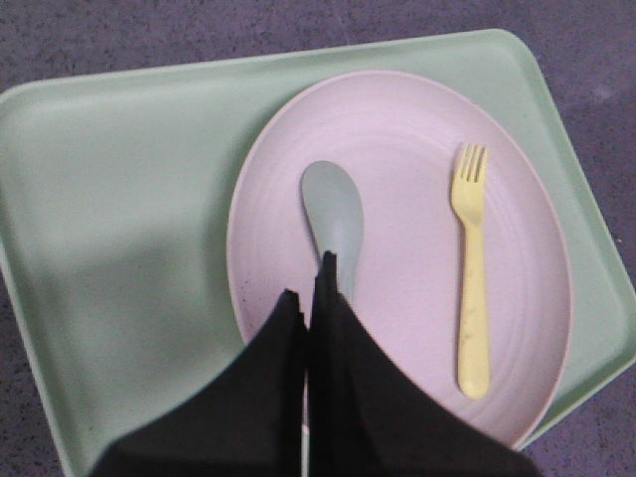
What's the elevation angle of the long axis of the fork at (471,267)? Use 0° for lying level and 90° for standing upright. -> 2 deg.
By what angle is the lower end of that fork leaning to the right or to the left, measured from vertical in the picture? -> To the right by 1 deg.
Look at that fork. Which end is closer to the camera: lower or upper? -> The lower end.
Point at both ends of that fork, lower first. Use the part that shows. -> (475,398) and (469,144)
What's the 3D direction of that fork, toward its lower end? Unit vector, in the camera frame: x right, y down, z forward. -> (-0.09, 0.95, -0.30)
